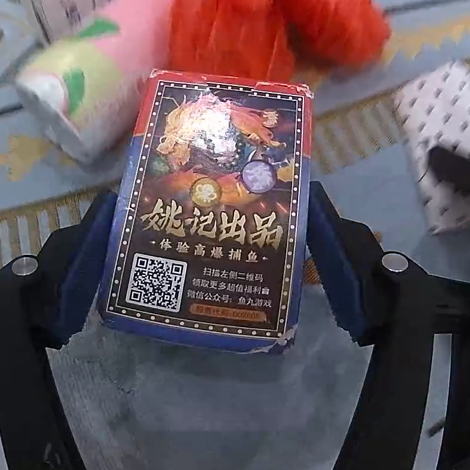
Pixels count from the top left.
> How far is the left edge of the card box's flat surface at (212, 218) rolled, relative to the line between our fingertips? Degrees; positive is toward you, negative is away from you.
-3
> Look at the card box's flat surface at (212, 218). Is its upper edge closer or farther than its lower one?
farther
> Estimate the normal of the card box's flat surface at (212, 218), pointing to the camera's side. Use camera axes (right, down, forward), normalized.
x=0.01, y=-0.20, z=-0.98
